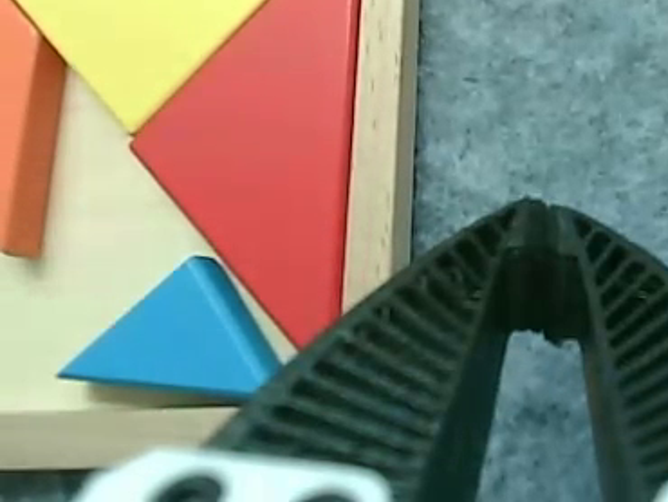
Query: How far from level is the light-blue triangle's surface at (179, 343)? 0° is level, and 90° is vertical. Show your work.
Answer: Normal (right, down, forward): x=-0.46, y=-0.10, z=-0.88
Up: x=-0.46, y=-0.11, z=-0.88
Result: 1 degree
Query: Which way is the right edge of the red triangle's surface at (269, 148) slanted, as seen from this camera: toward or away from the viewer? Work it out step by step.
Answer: Normal (right, down, forward): x=-0.46, y=-0.11, z=-0.88
Result: toward the viewer
